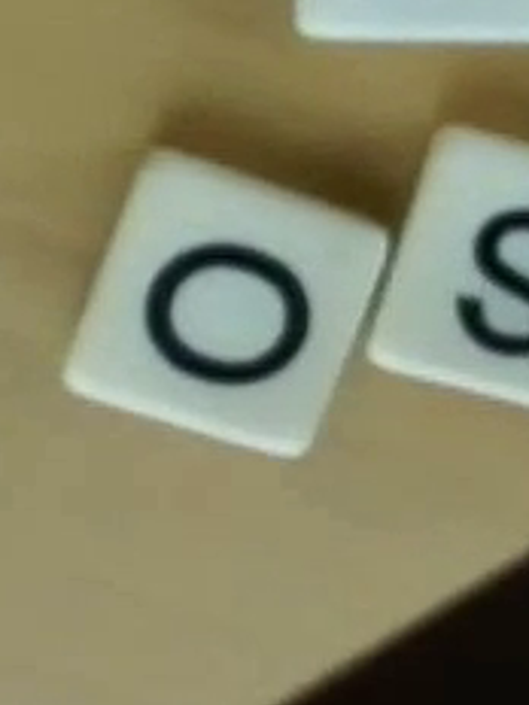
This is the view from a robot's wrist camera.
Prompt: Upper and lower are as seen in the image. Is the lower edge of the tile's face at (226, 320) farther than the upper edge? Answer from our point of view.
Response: yes

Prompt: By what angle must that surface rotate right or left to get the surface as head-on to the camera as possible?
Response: turn it 1° right

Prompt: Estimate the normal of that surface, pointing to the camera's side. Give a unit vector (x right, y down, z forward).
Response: [0.00, 0.36, -0.93]

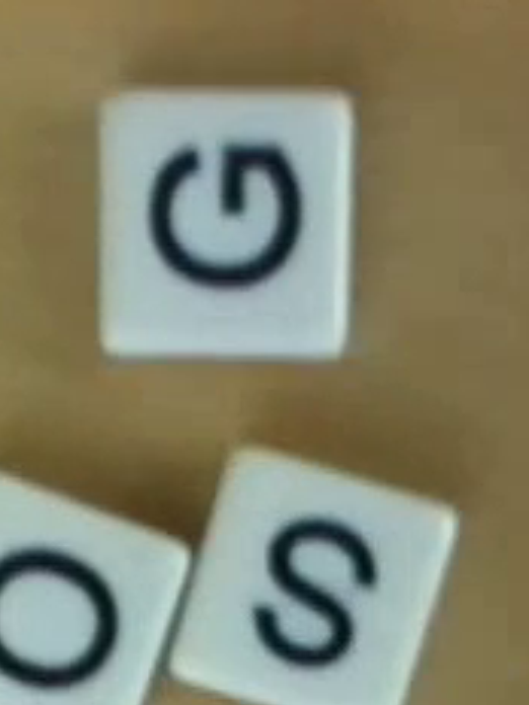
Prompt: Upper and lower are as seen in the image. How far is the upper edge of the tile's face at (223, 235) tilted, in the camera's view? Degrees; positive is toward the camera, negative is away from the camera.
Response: -6

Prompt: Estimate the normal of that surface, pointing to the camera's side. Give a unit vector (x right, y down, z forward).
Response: [0.02, -0.06, -1.00]

